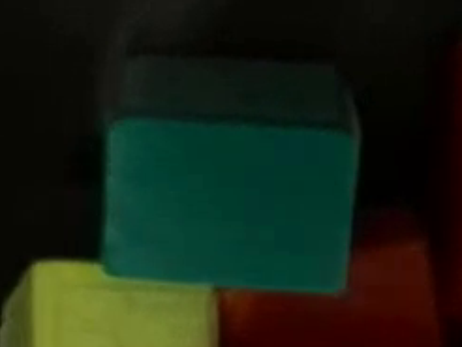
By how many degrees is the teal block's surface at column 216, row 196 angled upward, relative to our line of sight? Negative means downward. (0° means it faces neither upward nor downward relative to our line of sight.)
-16
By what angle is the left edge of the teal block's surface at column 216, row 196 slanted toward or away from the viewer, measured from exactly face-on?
toward the viewer by 4 deg
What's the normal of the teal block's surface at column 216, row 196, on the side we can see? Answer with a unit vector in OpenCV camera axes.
(0.07, 0.27, -0.96)
